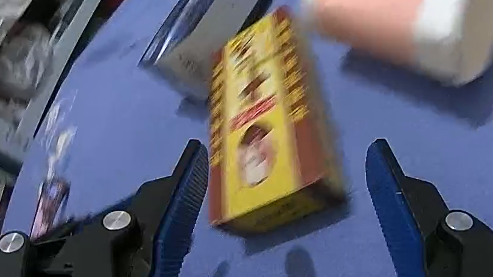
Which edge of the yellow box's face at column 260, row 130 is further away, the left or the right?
The left edge.
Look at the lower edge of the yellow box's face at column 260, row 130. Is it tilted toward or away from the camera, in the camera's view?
Toward the camera.
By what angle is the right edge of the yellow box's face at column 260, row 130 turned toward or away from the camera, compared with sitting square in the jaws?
Toward the camera by 35 deg.
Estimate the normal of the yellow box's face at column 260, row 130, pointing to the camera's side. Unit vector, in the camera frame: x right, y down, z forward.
x=-0.63, y=-0.46, z=-0.63
